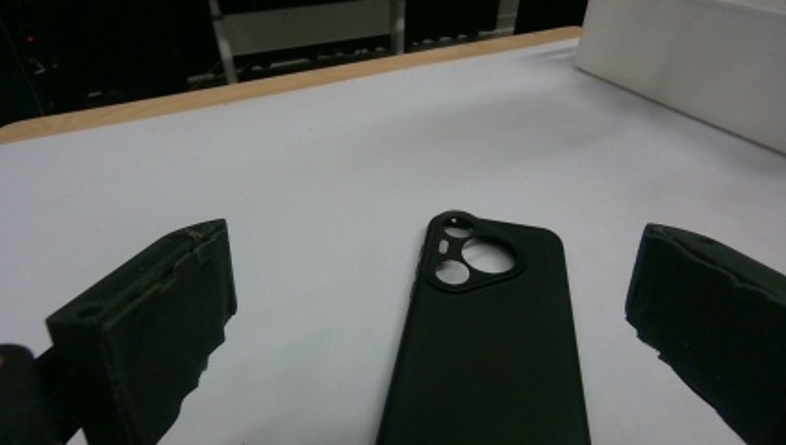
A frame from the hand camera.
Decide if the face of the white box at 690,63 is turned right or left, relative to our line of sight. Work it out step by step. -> Normal (right, down, forward): [-0.87, 0.34, -0.35]
Result: left
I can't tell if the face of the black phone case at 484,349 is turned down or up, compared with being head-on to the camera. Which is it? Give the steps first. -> Normal (right, down, forward): [0.02, -0.76, -0.65]
Result: up
